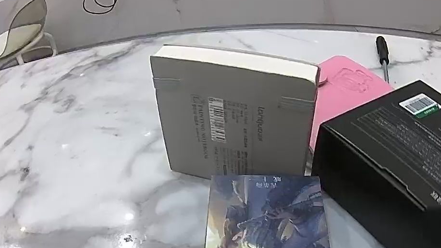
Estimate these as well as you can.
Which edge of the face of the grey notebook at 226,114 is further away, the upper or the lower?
lower
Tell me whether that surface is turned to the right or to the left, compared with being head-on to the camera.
left
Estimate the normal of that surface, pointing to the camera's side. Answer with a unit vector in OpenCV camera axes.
(-0.40, 0.57, -0.72)
